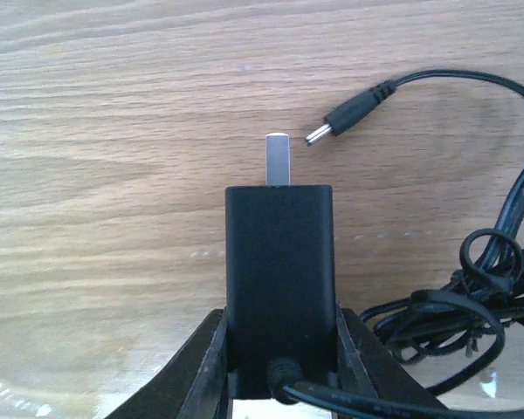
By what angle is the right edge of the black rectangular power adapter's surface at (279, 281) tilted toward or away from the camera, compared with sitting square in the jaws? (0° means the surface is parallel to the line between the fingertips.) away by 1 degree
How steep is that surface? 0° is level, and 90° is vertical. 8 degrees
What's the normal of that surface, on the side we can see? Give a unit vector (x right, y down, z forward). (-0.04, -0.13, -0.99)
